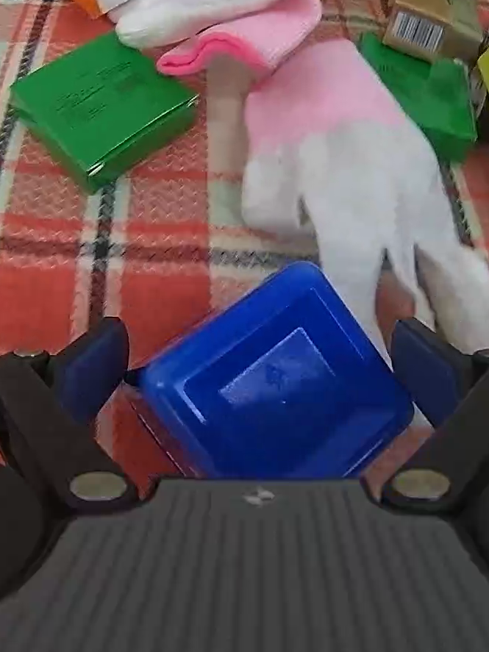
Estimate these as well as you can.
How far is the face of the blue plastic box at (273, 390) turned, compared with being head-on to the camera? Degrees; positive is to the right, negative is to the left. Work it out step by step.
Normal (right, down, forward): x=0.20, y=-0.27, z=-0.94
Result: 14
